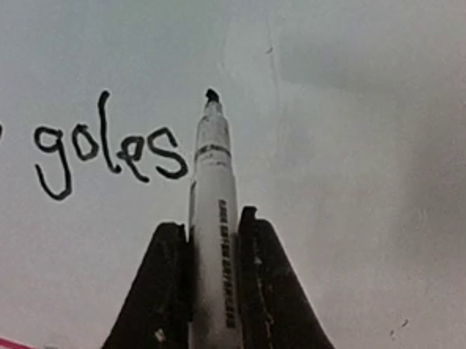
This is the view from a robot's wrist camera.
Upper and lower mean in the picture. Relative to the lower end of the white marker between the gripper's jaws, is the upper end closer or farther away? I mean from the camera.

farther away

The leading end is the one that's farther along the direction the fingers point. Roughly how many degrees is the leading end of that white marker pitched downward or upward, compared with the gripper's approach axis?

11 degrees downward

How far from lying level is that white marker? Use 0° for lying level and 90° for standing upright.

17 degrees

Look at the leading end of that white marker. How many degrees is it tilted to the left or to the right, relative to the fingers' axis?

0 degrees

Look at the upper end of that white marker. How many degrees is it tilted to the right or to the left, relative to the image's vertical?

1 degree to the left

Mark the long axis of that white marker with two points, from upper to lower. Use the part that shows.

<212, 90> and <215, 348>

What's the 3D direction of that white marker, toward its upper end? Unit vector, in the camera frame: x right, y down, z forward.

x=-0.04, y=-0.59, z=0.81

